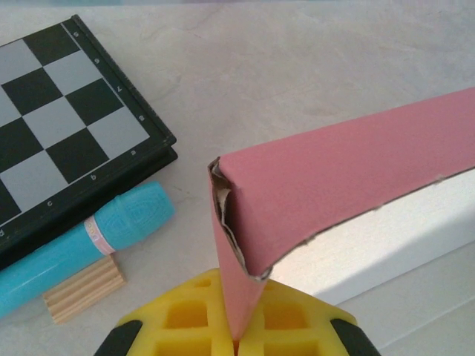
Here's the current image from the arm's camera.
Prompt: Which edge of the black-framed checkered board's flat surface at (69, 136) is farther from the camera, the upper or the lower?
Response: upper

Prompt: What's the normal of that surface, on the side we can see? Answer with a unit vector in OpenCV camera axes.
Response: x=0.16, y=-0.33, z=-0.93

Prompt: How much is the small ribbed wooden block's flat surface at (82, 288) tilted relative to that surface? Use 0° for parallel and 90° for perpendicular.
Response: 2 degrees

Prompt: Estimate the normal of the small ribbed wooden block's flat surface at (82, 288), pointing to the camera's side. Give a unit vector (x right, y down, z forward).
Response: x=0.17, y=-0.31, z=-0.94

